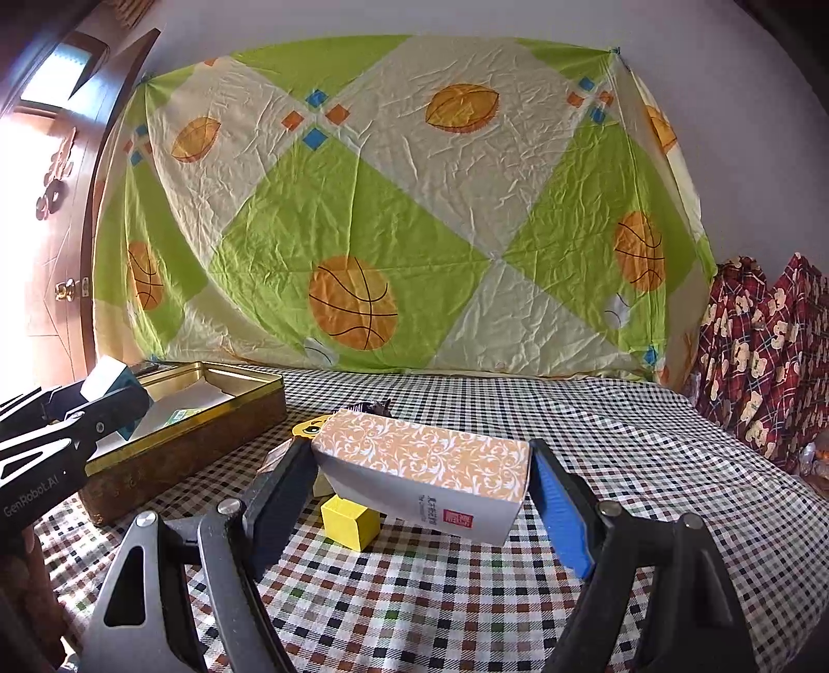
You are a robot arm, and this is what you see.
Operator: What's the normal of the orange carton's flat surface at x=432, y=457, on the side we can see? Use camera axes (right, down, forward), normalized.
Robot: x=-0.07, y=-0.83, z=-0.55
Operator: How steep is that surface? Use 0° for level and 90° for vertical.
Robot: 25°
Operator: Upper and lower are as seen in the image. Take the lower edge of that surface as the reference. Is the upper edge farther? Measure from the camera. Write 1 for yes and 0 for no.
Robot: 1
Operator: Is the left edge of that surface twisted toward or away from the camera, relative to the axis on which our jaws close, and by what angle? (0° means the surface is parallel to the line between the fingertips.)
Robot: 4° away from the camera
